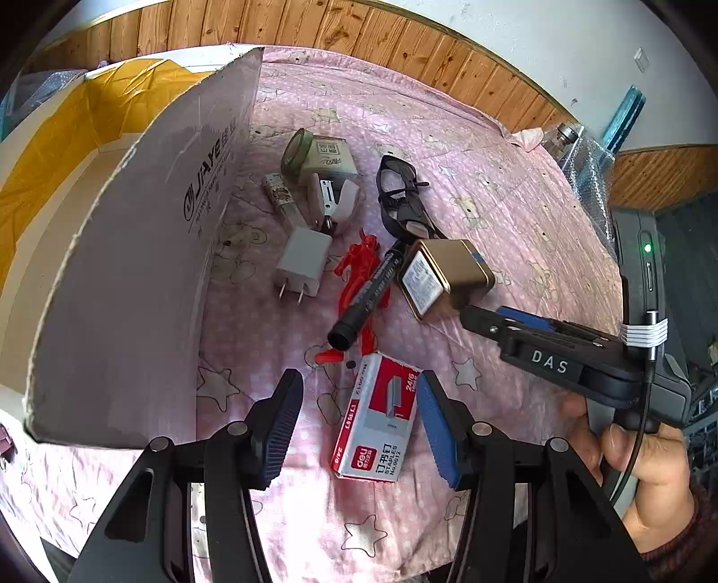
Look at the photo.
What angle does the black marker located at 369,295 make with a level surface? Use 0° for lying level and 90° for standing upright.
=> 9 degrees.
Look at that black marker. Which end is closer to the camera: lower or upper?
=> Lower.
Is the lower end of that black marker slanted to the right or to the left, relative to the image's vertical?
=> Left.
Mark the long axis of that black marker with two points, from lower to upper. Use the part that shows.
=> 334,348 and 404,243
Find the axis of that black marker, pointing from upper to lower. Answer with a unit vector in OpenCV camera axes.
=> (-0.41, 0.57, -0.71)
